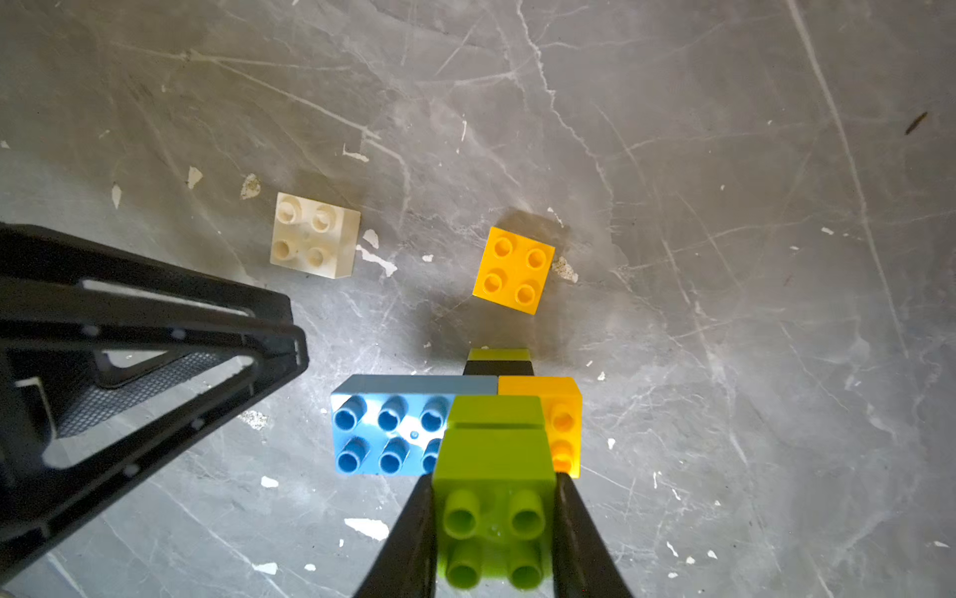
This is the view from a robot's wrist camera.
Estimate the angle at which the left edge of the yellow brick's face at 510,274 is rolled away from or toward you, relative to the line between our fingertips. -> 1 degree toward
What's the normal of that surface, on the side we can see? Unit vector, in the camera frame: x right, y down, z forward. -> x=-0.03, y=0.16, z=-0.99
